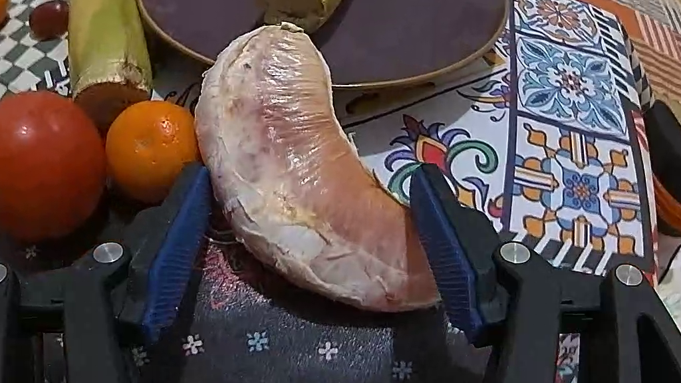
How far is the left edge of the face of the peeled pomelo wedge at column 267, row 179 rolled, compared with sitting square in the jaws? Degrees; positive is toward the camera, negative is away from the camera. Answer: 8
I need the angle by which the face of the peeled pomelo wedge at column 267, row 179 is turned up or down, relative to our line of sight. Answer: Up by 14 deg.
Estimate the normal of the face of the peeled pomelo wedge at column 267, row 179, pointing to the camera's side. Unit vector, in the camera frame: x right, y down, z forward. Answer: (0.22, -0.22, -0.95)
